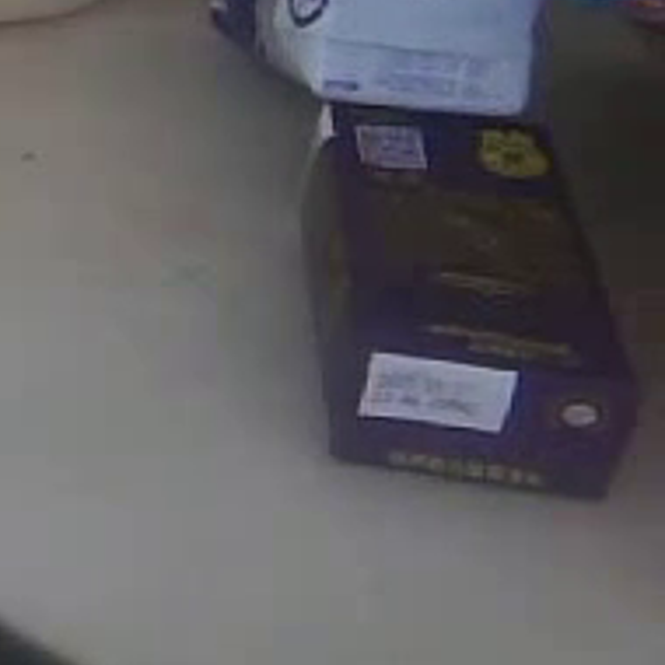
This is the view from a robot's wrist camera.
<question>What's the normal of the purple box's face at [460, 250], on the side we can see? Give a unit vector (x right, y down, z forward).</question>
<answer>x=0.20, y=-0.74, z=-0.64</answer>
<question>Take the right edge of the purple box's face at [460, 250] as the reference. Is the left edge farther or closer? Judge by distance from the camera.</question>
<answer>closer</answer>
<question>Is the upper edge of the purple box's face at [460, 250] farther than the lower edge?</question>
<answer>yep</answer>
